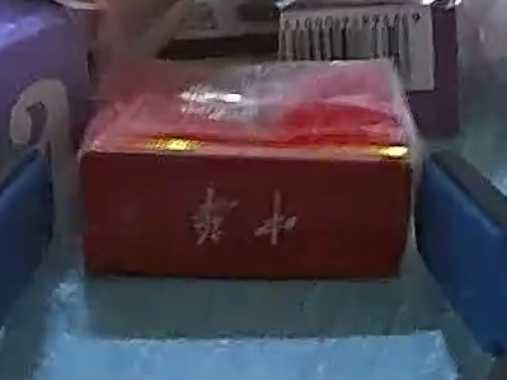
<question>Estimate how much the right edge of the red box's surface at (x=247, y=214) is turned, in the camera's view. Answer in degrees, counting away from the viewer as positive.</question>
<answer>-3</answer>
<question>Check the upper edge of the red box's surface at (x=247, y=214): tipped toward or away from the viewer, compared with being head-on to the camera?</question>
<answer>toward the viewer</answer>
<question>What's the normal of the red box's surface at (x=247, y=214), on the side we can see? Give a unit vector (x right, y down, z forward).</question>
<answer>(-0.04, 0.47, -0.88)</answer>
